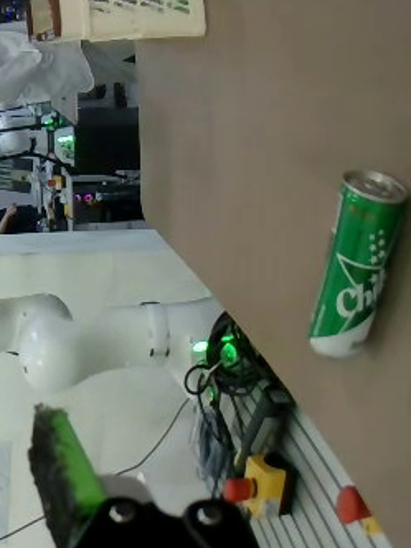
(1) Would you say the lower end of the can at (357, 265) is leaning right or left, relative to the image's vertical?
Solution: Left.
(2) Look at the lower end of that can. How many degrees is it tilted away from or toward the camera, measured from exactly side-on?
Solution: 22° away.
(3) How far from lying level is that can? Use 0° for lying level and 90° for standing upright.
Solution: 4°.
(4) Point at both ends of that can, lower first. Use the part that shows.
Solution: (329, 357) and (378, 172)
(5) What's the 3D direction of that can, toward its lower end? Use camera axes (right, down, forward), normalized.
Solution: x=-0.18, y=0.89, z=0.43
